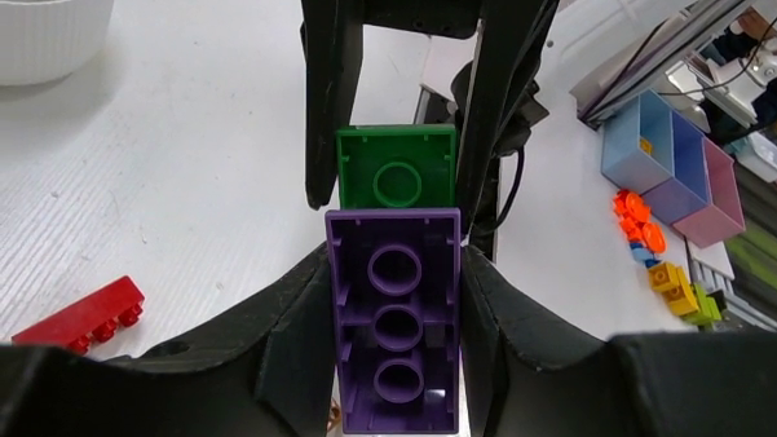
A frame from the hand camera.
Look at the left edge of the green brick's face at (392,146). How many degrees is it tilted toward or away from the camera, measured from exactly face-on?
away by 4 degrees
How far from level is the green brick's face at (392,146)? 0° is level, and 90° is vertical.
61 degrees
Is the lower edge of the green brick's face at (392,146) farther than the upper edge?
yes
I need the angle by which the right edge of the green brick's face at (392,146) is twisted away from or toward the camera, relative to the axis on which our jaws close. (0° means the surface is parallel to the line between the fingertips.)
toward by 1 degree
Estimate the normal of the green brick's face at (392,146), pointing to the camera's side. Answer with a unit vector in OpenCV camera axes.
x=-0.08, y=0.34, z=-0.94
